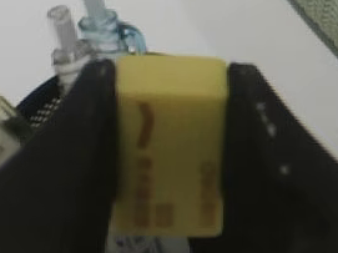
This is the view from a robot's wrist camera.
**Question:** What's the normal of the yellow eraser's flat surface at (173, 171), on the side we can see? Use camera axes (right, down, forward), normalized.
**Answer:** (0.12, 0.55, -0.82)

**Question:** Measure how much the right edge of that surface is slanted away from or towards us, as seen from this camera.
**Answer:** 9° away

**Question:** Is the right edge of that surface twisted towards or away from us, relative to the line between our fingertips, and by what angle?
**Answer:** 6° away

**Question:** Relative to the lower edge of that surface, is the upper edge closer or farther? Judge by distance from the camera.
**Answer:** closer

